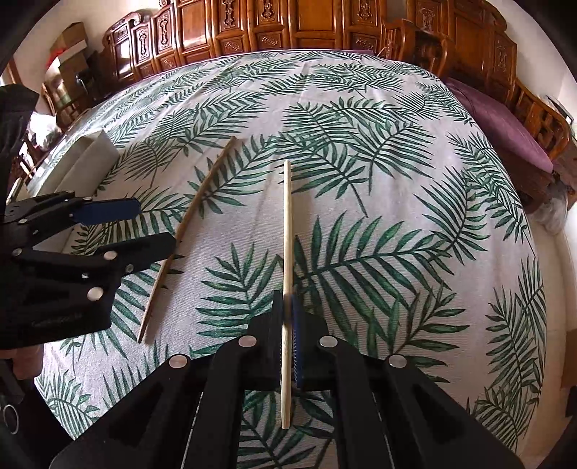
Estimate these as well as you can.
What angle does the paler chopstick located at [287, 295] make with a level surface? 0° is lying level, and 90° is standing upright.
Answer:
0°
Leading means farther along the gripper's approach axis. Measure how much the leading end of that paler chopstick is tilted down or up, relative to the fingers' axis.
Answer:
47° up
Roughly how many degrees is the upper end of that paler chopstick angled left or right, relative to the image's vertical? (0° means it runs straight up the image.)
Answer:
0°
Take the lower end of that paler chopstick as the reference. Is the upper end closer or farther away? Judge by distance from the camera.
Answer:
Farther away
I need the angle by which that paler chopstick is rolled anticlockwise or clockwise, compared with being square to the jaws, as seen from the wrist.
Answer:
0°
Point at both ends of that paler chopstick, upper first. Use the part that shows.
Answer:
[288, 160] and [286, 429]
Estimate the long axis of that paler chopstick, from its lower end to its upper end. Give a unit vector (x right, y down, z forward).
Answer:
[0.00, -0.86, 0.50]
